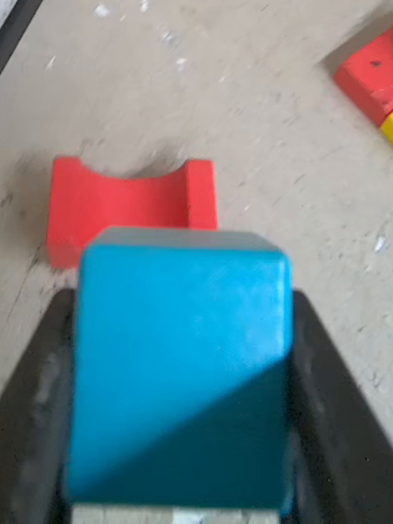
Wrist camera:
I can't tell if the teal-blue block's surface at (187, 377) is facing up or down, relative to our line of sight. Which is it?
Down.
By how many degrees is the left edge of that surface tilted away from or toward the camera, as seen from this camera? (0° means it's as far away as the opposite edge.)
Toward the camera by 3°.
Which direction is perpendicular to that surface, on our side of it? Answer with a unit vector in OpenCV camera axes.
x=0.06, y=0.17, z=-0.98
